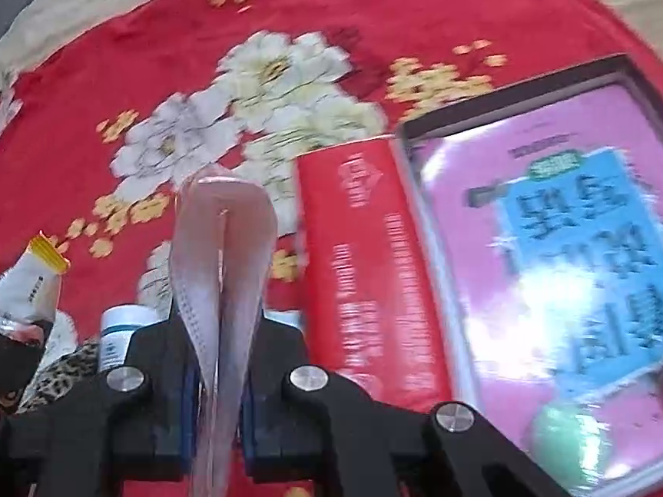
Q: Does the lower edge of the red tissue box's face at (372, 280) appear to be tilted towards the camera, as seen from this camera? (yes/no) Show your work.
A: Normal (right, down, forward): x=-0.16, y=-0.50, z=-0.85
Result: Yes.
